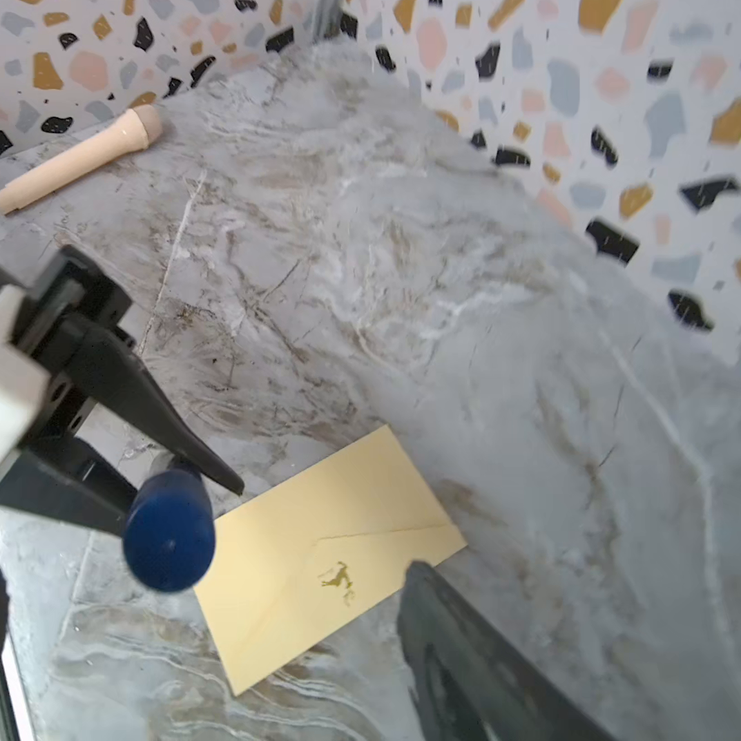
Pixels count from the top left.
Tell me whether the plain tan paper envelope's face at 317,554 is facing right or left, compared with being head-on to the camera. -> right
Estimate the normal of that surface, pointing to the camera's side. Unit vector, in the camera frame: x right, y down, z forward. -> [0.28, -0.44, -0.85]
